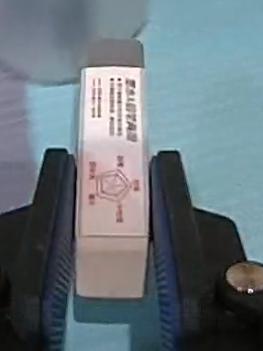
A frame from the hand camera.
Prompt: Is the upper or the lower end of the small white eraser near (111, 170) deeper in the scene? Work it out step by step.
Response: Ends: upper (109, 40); lower (113, 298)
Axis, lower to upper (right, down, forward): x=-0.03, y=-0.91, z=0.41
Result: Upper

